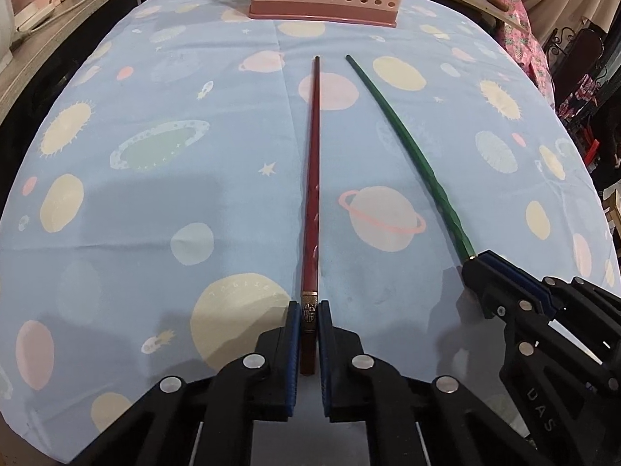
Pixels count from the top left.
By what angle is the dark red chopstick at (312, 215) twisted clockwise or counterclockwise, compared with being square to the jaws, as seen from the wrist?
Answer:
2 degrees CW
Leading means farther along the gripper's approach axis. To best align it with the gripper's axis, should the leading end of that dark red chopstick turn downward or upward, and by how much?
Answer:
turn it 52 degrees down
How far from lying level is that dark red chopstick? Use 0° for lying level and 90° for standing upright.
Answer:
1 degree
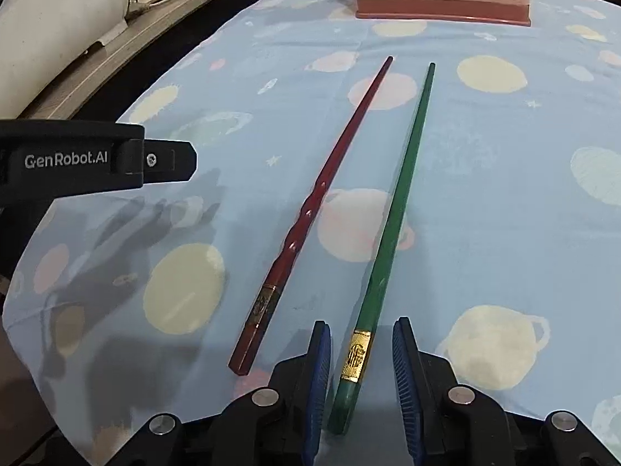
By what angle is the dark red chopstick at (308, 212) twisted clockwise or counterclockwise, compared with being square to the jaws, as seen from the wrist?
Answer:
24 degrees CW
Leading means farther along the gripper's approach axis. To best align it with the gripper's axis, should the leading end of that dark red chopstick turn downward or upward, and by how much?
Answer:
turn it 45 degrees down
